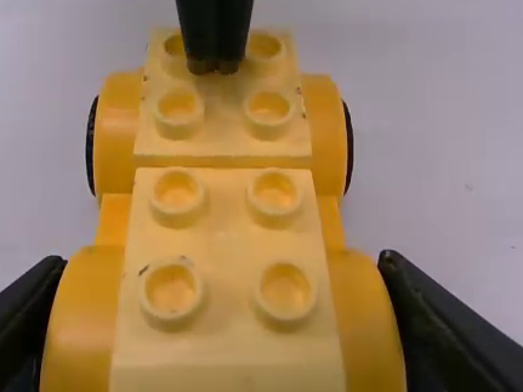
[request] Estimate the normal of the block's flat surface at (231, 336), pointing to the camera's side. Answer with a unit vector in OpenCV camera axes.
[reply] (0.11, -0.49, -0.86)
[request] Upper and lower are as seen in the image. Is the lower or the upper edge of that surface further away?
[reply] upper
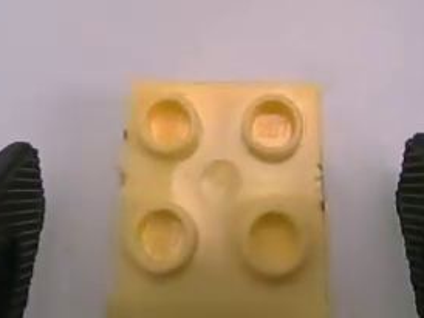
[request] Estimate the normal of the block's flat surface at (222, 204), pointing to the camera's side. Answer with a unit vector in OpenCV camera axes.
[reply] (-0.12, -0.15, -0.98)
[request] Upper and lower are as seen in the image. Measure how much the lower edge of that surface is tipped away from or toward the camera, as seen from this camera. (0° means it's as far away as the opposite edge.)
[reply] 5 degrees toward
